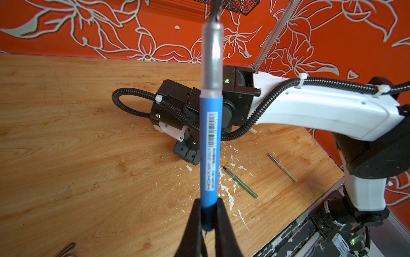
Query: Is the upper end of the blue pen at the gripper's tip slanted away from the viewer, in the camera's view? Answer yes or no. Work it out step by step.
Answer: Ends: upper (213, 0); lower (208, 231)
Axis, lower to upper (right, down, forward): (0.01, -0.96, -0.28)
Result: no
